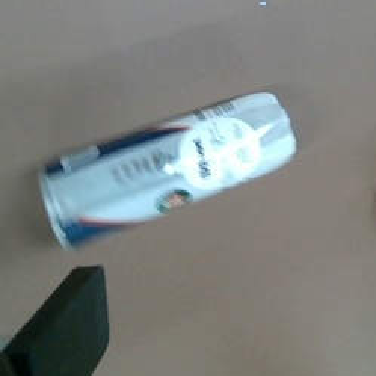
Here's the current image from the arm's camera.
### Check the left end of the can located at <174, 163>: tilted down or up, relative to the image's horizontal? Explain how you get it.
Ends: left <47, 212>; right <288, 119>
Result: Down

